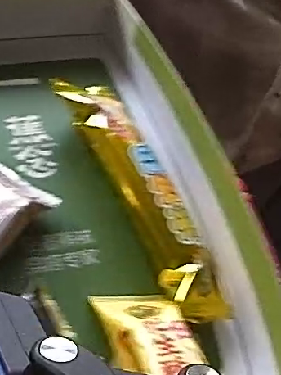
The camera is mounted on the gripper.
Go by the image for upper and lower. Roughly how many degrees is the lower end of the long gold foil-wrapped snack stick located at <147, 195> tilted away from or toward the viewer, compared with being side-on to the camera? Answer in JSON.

{"direction": "toward", "degrees": 28}

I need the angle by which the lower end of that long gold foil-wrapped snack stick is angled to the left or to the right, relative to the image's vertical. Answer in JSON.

{"direction": "right", "degrees": 29}

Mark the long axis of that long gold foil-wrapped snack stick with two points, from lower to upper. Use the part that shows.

<213, 327> and <67, 68>

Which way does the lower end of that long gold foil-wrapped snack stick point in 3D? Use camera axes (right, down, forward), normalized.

x=0.47, y=0.76, z=-0.44

